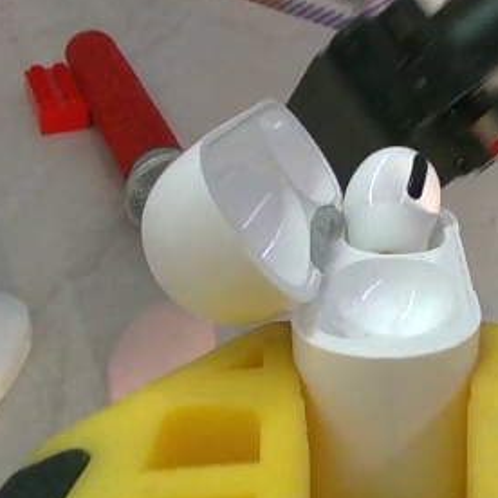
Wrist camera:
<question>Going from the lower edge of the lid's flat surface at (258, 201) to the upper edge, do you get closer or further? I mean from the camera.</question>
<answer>further</answer>
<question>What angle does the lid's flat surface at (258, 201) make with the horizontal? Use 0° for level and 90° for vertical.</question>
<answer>46 deg</answer>
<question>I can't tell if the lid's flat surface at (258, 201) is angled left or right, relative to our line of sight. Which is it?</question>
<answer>right</answer>
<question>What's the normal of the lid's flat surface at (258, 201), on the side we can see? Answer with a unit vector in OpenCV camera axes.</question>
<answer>[0.76, -0.49, -0.42]</answer>
